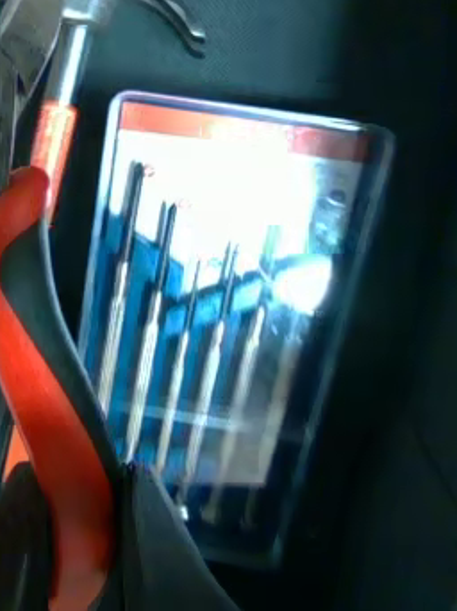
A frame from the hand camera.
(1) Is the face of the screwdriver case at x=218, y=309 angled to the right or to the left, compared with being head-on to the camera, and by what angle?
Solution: 5 degrees right
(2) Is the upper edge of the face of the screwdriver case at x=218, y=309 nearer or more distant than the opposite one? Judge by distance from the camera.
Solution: nearer
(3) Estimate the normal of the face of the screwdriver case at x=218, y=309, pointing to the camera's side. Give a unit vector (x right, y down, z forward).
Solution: x=0.11, y=0.24, z=-0.96
